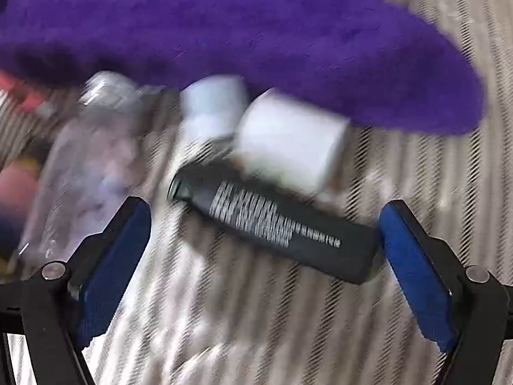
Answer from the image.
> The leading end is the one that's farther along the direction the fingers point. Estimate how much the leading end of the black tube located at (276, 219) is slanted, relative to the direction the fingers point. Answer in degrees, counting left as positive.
63
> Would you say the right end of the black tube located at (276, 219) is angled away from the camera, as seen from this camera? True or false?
False
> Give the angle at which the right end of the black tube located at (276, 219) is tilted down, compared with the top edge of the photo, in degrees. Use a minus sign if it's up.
27
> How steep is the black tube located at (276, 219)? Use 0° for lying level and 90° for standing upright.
2°
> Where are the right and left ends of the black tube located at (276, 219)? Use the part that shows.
(376, 266) and (179, 166)
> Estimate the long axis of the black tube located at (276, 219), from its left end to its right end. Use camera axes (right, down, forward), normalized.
[0.85, 0.44, -0.29]
